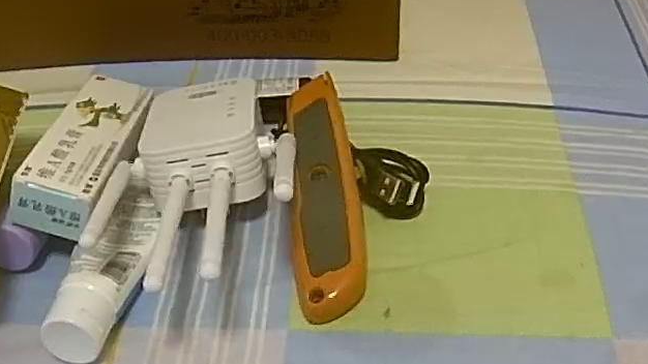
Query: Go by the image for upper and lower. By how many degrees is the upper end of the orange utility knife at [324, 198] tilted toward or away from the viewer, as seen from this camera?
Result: away from the viewer by 40°
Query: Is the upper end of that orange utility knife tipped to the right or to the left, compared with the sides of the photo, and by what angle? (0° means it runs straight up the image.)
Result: to the left by 5°
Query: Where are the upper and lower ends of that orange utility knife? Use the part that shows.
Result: [311, 75] and [334, 322]
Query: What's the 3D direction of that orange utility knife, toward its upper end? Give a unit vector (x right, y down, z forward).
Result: [-0.07, -0.76, 0.65]
